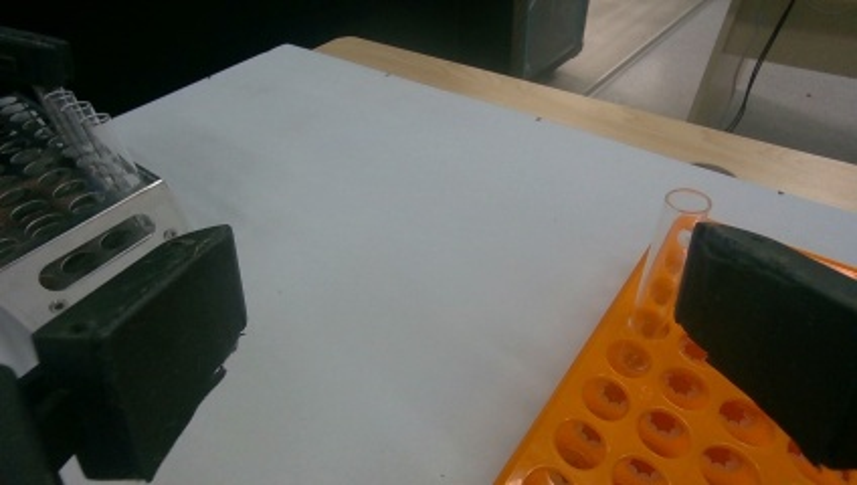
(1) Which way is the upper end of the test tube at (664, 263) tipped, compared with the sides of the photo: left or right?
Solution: right
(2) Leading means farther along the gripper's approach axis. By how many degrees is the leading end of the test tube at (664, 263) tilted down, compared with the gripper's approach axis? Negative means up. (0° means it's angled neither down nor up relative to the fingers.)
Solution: 61
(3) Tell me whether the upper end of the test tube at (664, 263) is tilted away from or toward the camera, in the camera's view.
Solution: toward the camera
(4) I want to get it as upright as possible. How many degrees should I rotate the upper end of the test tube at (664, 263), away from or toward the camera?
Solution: turn it away from the camera by 5°
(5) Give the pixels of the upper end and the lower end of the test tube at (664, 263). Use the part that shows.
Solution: (688, 188) and (641, 335)
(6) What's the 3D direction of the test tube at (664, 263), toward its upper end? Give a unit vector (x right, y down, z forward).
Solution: [-0.18, -0.68, -0.71]
